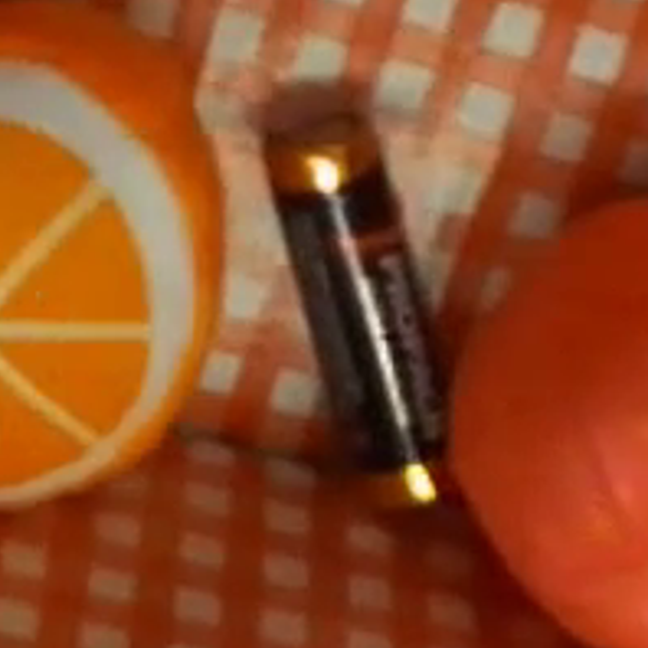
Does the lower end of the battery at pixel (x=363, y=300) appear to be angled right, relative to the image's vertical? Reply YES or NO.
YES
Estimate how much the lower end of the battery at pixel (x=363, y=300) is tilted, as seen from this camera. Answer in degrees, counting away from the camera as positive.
20
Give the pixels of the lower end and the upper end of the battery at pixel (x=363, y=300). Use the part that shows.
(x=422, y=508) and (x=303, y=88)
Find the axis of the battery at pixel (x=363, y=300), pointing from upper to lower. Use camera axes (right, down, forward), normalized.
(0.27, 0.90, 0.34)
